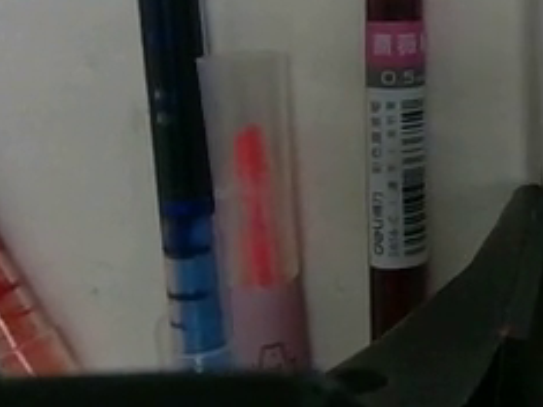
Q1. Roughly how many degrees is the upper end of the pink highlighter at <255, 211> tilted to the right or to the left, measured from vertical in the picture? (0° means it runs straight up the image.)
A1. 5 degrees left

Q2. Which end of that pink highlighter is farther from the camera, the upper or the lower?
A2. lower

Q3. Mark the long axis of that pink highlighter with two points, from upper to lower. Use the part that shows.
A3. <241, 52> and <269, 375>

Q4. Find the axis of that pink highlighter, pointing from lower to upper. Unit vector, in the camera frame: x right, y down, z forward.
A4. x=-0.09, y=-0.97, z=-0.23

